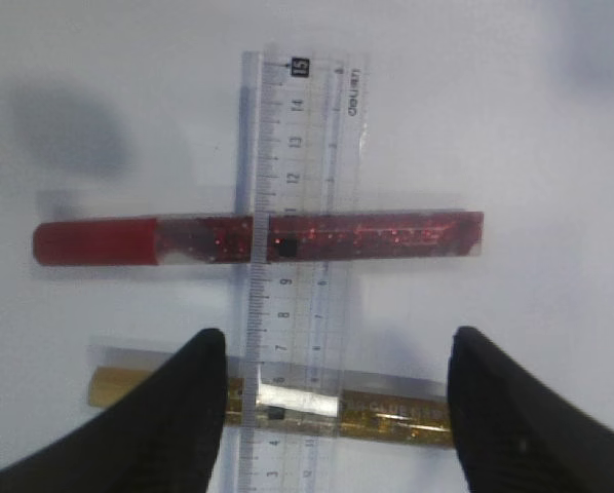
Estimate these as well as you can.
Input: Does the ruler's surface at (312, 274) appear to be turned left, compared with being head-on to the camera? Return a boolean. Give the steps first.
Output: Normal (right, down, forward): (0.13, 0.21, -0.97)
Result: false
